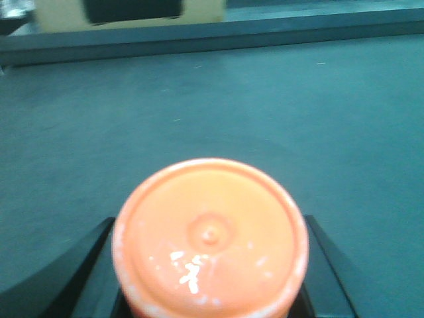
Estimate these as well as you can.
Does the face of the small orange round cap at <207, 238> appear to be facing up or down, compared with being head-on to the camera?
up
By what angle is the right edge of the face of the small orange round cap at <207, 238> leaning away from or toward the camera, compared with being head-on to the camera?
1° away
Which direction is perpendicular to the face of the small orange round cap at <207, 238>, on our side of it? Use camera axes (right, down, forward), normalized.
x=0.02, y=-0.66, z=-0.75
